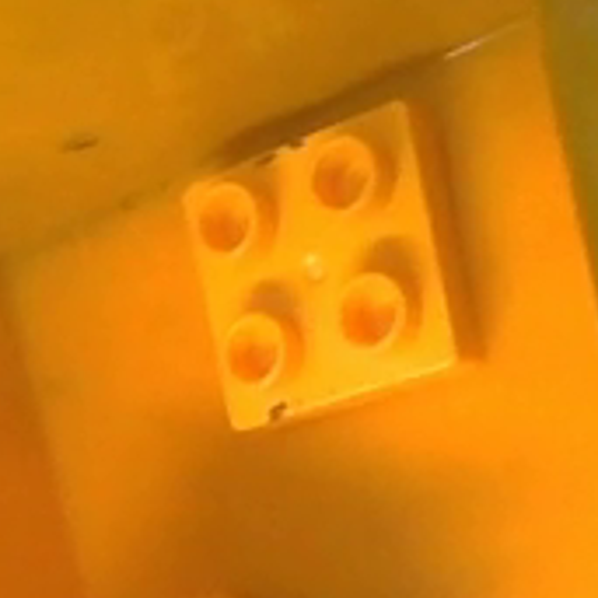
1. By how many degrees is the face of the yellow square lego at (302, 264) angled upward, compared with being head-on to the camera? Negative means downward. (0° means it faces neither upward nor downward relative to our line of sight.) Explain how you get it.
Normal (right, down, forward): (-0.41, -0.10, -0.91)
Result: 8
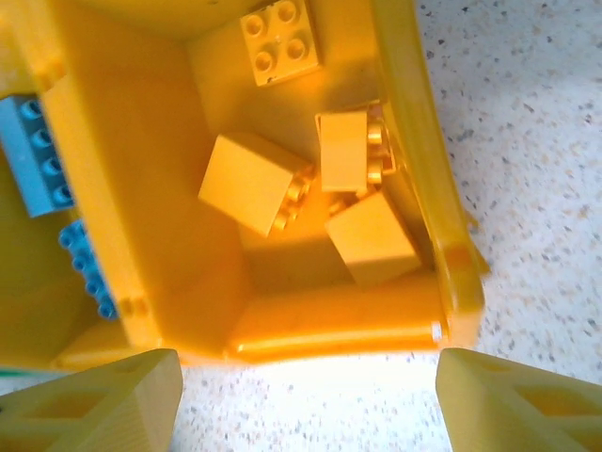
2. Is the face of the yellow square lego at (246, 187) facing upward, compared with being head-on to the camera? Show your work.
Normal (right, down, forward): (-0.31, 0.22, -0.92)
Result: no
